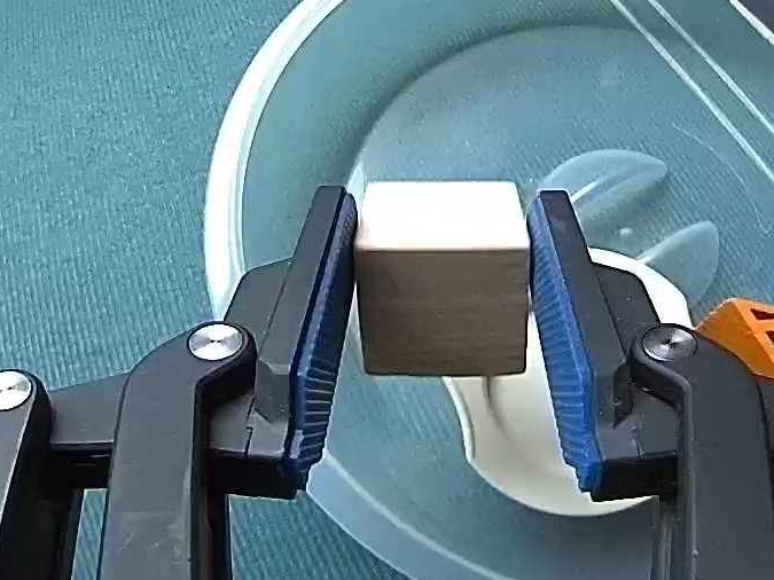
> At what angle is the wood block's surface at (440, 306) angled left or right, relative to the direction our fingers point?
left by 2°
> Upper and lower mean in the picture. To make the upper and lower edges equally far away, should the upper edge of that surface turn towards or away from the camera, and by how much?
turn it away from the camera by 37°
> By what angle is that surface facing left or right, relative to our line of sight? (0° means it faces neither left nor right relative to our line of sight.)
left by 1°
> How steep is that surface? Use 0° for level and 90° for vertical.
58°
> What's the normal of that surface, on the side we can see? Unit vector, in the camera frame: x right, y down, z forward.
[-0.09, 0.58, -0.81]
